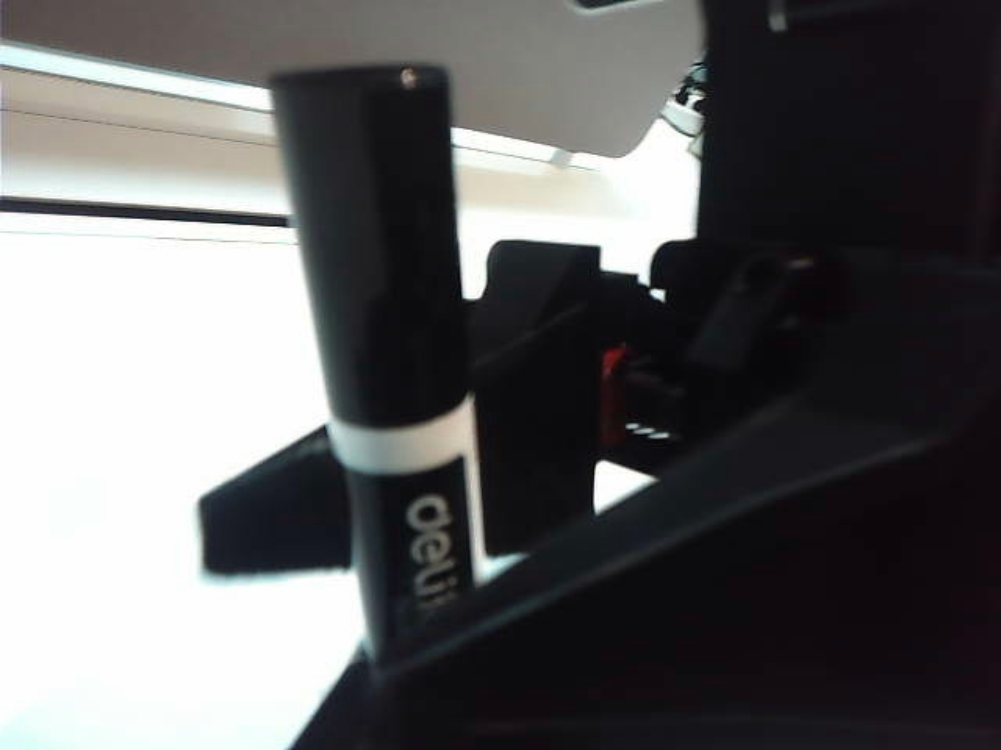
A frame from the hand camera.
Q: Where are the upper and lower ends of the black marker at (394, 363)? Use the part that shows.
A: (357, 68) and (429, 648)
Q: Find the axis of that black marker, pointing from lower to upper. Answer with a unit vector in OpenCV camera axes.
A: [-0.04, -0.88, -0.47]
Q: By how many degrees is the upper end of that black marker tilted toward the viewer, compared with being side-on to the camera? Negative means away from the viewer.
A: 31
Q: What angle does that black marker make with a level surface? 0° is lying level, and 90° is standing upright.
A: 60 deg
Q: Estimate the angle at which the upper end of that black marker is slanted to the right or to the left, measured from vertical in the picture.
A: left by 7 deg
